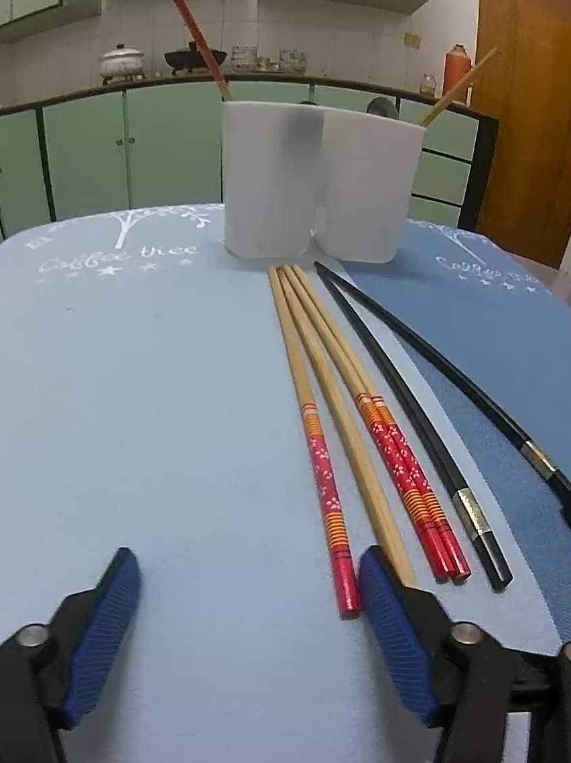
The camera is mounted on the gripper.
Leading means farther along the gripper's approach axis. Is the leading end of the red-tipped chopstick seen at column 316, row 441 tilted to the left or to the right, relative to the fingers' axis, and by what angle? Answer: 4 deg to the left
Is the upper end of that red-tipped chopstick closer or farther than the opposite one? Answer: Farther
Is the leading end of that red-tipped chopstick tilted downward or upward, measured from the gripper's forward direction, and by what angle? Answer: 32 deg upward
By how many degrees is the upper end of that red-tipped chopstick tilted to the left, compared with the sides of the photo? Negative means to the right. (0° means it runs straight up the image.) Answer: 13
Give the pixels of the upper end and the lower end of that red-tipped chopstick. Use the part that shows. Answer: column 271, row 268 and column 352, row 617
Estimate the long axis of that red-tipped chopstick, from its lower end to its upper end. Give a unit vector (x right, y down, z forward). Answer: (-0.13, -0.62, 0.77)
